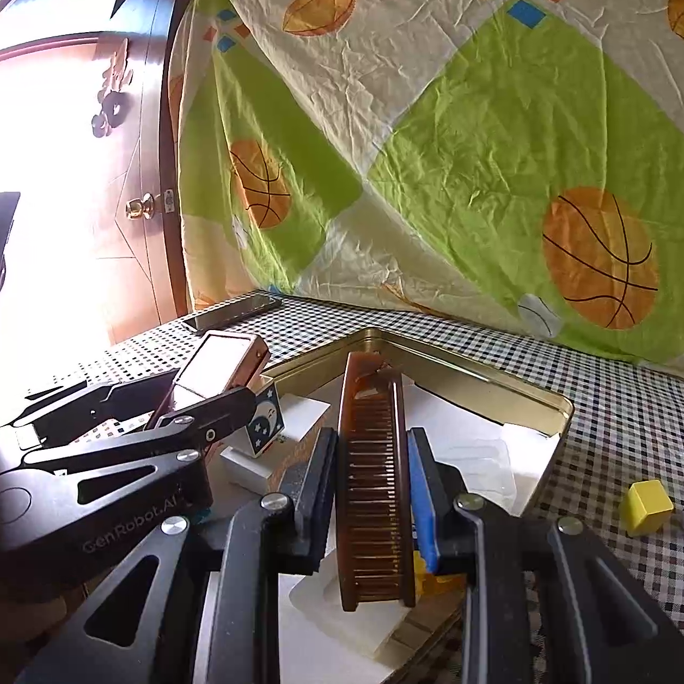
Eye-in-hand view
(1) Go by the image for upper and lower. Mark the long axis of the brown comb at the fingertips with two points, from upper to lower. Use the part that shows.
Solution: 372,351 and 375,611
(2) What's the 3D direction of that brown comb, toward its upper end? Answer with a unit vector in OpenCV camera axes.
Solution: x=0.05, y=-0.75, z=0.66
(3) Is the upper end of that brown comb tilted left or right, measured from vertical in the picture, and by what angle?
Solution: 1 degree left.
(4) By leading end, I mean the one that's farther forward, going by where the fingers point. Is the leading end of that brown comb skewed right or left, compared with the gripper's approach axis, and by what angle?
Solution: 0 degrees.
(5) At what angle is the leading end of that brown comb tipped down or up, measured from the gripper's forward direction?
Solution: 35 degrees up.
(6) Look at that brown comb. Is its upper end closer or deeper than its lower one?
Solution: Deeper.
